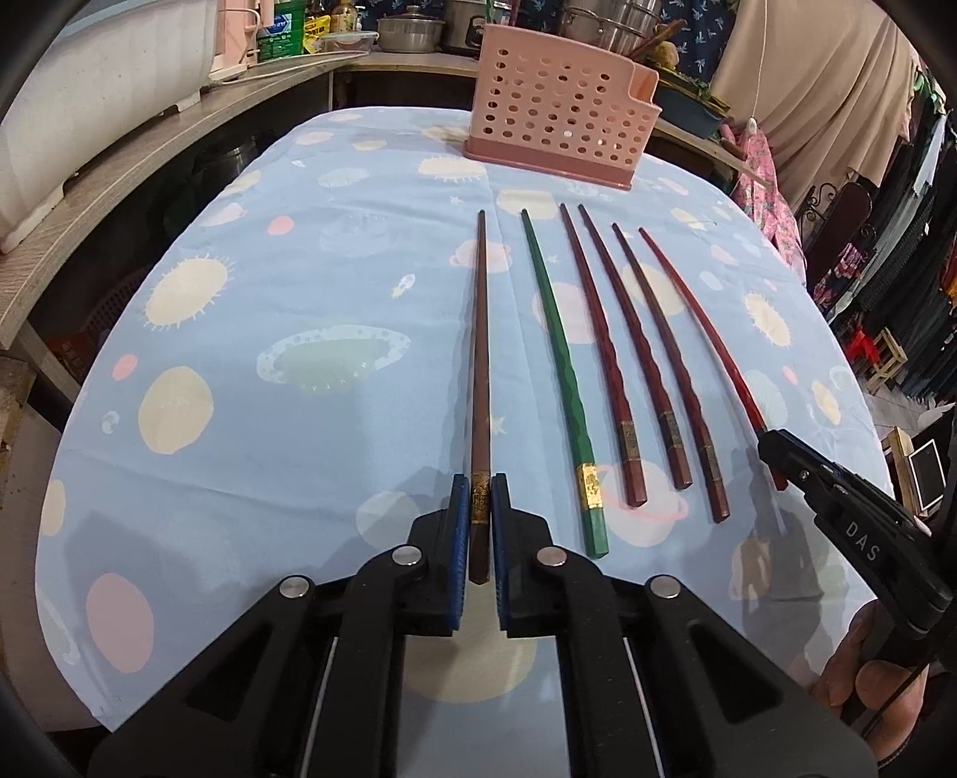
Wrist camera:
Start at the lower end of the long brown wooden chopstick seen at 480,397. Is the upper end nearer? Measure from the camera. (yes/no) no
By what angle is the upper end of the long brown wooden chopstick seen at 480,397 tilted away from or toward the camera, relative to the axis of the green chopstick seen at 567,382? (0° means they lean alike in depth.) 6° away
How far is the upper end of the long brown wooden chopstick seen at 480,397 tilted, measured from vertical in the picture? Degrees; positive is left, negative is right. 0
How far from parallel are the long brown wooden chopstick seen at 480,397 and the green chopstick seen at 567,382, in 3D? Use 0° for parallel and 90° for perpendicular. 7°
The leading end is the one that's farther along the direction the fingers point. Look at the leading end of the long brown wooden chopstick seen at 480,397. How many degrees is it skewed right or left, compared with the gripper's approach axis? 0°
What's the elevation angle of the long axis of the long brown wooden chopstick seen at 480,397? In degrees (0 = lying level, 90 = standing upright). 5°
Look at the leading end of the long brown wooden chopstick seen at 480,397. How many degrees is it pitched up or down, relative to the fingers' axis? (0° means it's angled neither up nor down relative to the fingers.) 36° up
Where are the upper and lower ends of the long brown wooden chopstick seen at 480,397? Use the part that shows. 480,210 and 480,584
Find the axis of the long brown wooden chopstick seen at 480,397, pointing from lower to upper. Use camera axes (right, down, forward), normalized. x=0.01, y=-0.79, z=0.62
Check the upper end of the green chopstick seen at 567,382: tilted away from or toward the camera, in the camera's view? away
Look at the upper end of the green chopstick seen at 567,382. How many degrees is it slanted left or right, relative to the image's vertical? 12° left
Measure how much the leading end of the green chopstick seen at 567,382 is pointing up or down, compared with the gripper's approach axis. 42° up
